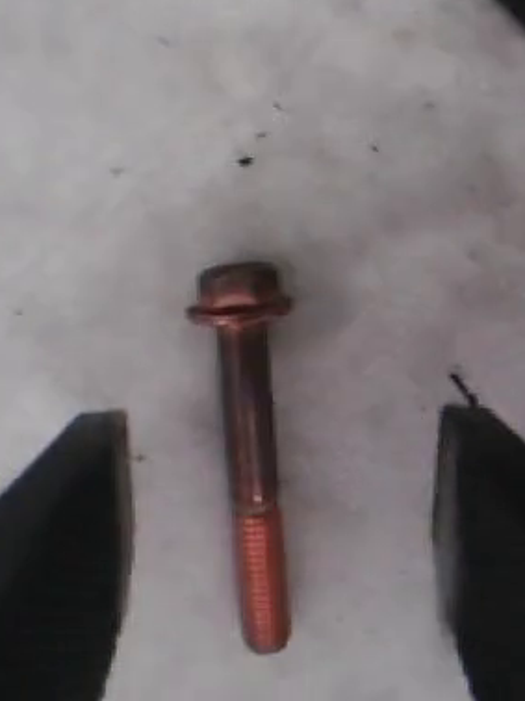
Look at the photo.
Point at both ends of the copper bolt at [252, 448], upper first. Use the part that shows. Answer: [236, 264] and [269, 653]
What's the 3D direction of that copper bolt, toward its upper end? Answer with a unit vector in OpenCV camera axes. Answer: [-0.08, -0.98, -0.19]
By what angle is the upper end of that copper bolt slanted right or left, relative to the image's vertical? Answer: 5° left.
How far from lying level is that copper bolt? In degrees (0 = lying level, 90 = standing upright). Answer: 3°.
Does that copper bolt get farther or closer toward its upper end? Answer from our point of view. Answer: Closer.
